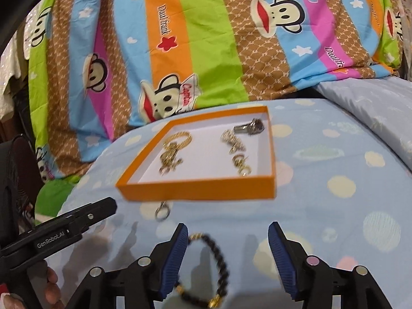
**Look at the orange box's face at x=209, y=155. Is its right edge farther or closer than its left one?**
Closer

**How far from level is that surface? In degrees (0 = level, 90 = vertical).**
1°

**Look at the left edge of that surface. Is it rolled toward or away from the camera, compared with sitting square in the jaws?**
Away from the camera

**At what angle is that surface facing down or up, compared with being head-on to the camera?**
56° up

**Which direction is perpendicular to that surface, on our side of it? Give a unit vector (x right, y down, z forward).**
(-0.28, -0.81, -0.52)

